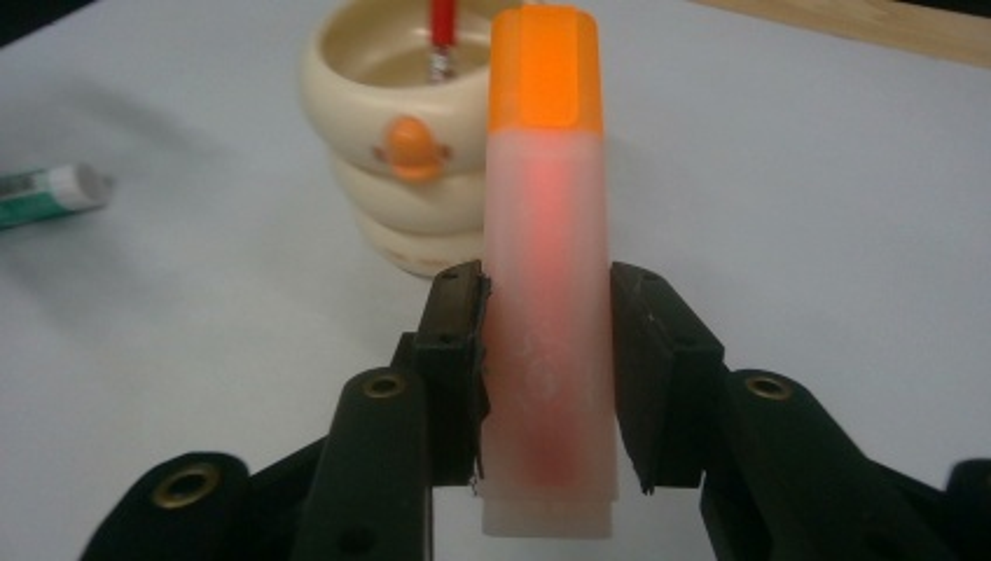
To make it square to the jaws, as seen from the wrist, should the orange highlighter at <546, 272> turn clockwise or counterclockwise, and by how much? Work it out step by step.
Ends: upper <536, 5>; lower <554, 536>
Axis, lower to upper (right, down, forward): x=-0.02, y=-0.99, z=0.17
Fingers: x=-0.01, y=-0.31, z=0.95
Result: Turn it 1° clockwise
